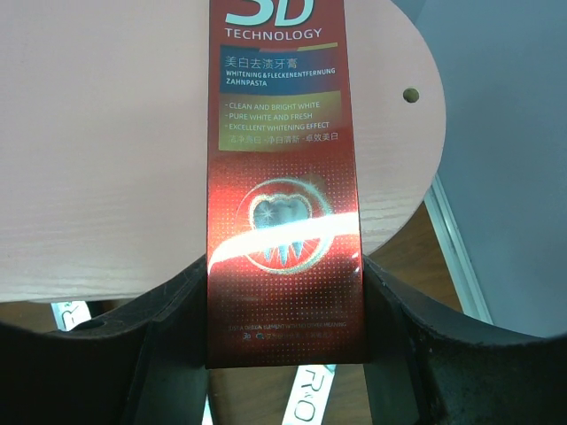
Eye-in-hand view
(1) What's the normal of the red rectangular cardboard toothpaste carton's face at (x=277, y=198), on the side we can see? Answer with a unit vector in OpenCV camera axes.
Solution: [0.01, -0.22, -0.98]
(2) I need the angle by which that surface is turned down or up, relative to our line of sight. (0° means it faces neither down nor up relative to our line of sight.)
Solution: Up by 15°
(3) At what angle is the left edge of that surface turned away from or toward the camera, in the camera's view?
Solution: 0°
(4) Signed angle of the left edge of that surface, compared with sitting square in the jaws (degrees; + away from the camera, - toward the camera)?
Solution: -2
